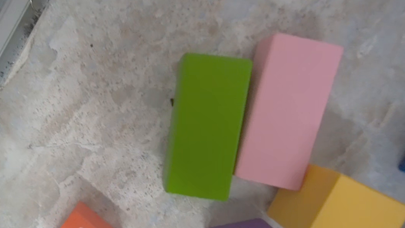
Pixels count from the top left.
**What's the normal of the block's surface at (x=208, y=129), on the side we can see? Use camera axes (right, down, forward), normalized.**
x=0.17, y=-0.01, z=-0.99

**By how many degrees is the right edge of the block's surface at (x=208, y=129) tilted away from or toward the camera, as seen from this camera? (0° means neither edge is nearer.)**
Away from the camera by 11°

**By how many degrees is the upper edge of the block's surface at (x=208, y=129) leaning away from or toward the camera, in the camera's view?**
Toward the camera by 3°

